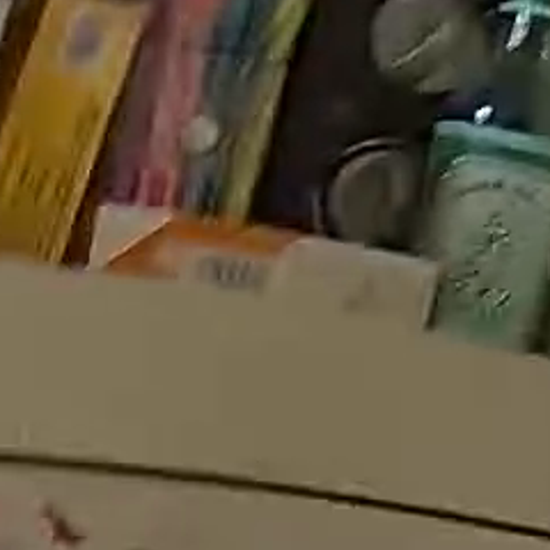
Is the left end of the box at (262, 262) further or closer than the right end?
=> closer
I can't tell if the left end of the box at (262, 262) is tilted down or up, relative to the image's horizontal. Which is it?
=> up
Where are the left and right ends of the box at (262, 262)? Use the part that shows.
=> (90, 233) and (433, 298)
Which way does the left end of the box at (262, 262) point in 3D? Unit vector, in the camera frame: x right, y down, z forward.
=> x=-0.89, y=-0.20, z=-0.41
